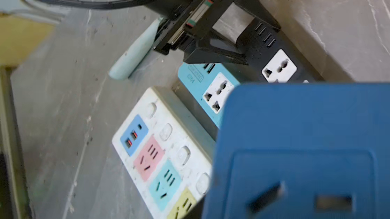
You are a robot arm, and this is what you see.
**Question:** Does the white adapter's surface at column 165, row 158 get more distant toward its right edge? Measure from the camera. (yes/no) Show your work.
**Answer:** Normal (right, down, forward): [-0.72, -0.12, -0.68]
Result: no

